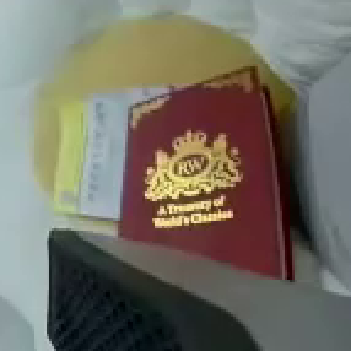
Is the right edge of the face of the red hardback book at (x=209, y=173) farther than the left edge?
No.
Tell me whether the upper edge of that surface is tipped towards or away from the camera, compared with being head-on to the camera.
Away.
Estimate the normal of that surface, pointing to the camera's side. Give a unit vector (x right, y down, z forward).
(-0.46, -0.32, -0.83)
